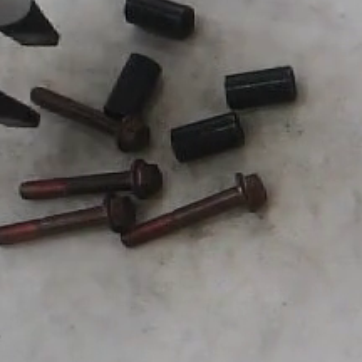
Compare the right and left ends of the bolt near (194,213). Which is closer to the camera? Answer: the right end
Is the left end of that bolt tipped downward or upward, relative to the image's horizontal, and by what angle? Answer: downward by 21 degrees
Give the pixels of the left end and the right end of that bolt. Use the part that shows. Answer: (123,241) and (264,186)
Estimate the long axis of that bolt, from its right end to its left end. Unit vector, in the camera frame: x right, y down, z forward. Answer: [-0.89, 0.36, 0.28]
